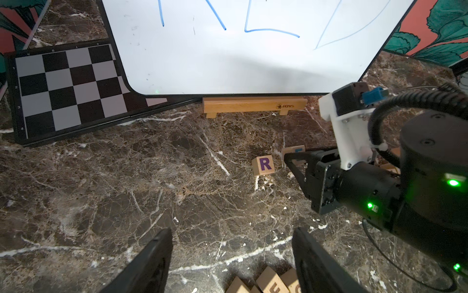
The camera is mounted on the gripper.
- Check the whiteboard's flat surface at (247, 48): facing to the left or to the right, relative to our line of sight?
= Right.
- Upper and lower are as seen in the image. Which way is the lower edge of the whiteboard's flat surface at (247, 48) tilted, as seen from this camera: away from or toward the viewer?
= Away.
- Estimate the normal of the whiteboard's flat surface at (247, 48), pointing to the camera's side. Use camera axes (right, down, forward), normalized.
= (0.23, 0.75, -0.62)
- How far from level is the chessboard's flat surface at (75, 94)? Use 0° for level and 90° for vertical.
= 0°.
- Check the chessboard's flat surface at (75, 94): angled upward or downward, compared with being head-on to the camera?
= Up.
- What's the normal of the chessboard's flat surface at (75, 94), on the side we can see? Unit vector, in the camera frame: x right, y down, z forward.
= (0.23, -0.26, -0.94)
